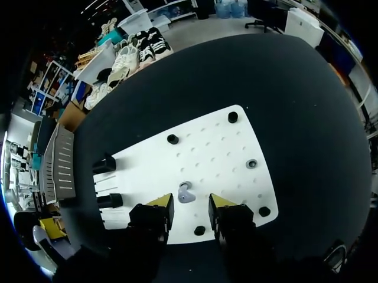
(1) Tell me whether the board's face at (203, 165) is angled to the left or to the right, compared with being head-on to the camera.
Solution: Left.
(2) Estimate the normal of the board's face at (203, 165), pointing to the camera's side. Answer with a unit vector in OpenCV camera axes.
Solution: x=-0.27, y=-0.25, z=-0.93
